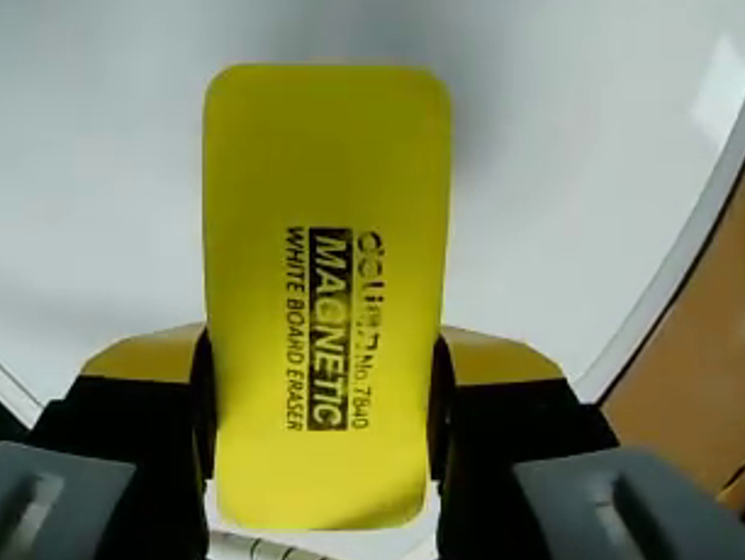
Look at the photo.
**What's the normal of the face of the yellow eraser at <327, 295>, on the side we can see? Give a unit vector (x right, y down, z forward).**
x=0.09, y=0.24, z=-0.97

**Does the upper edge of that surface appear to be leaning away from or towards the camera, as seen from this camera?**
Towards

